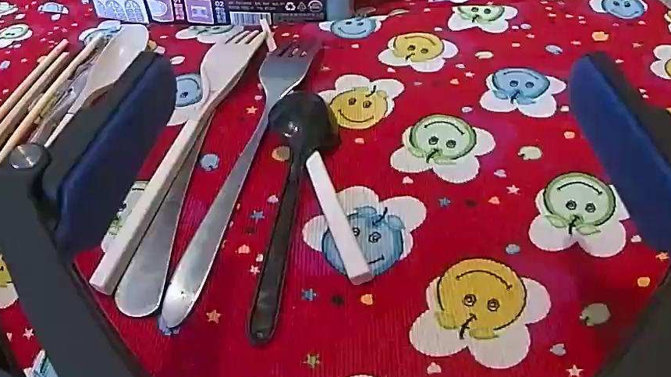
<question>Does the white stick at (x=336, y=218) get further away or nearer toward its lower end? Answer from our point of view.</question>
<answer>Nearer</answer>
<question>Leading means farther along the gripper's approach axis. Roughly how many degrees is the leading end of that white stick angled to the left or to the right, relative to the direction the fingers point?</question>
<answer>Left by 19°</answer>
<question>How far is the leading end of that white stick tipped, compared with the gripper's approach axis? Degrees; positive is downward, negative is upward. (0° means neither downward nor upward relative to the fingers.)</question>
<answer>0</answer>
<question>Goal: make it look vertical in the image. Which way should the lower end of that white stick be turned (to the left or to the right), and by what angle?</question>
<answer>Turn it left by 22°</answer>
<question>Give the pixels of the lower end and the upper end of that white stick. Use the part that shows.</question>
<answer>(x=363, y=283) and (x=310, y=153)</answer>
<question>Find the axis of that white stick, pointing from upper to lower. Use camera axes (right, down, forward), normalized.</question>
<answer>(0.27, 0.70, -0.66)</answer>
